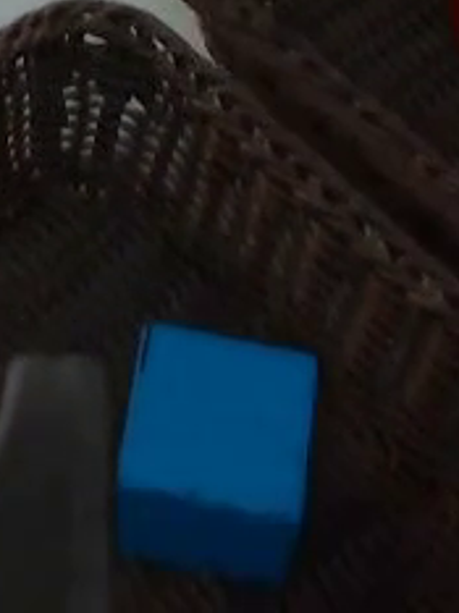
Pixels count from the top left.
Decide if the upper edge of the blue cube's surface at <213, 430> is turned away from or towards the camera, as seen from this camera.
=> away from the camera
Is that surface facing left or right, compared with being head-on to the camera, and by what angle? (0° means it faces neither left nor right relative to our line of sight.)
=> 5° right
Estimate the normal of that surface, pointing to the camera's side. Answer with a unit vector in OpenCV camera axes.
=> [0.09, -0.48, -0.87]
